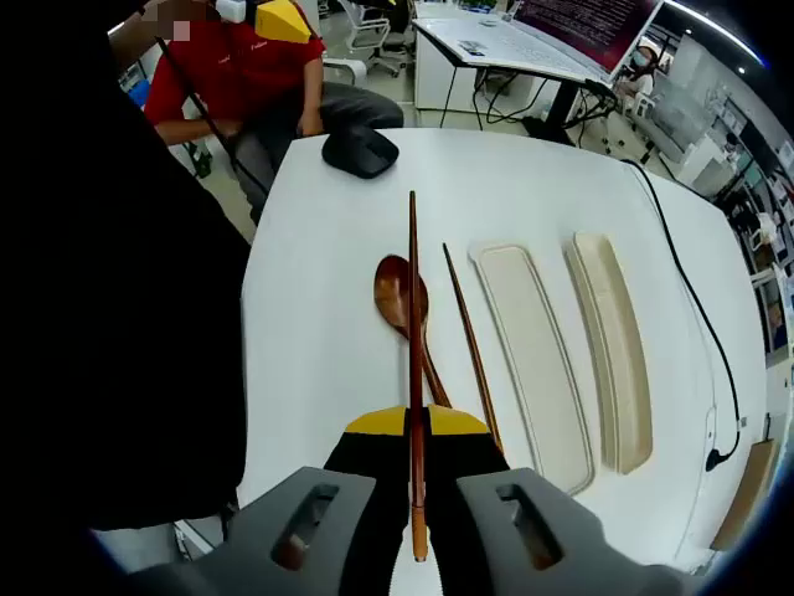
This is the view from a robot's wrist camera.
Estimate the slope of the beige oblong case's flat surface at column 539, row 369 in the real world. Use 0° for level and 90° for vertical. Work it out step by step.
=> Normal (right, down, forward): (-0.04, -0.36, -0.93)
Up: (-0.04, -0.37, -0.93)
Result: 0°
